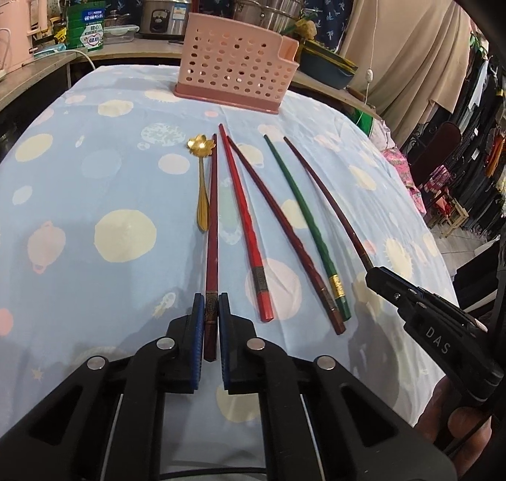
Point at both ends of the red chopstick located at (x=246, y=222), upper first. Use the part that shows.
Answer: (x=220, y=124) and (x=267, y=321)
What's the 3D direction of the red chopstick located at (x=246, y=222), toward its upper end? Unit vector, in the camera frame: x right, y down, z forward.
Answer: [-0.20, -0.85, 0.49]
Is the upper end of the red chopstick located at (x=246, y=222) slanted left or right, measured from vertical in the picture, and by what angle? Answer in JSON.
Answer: {"direction": "left", "degrees": 14}
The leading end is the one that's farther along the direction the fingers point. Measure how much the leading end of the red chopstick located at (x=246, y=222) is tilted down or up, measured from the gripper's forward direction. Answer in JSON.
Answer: {"direction": "up", "degrees": 43}
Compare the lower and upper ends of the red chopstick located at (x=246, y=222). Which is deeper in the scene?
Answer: The upper end
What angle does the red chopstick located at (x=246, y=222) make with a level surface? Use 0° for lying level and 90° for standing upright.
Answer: 0°
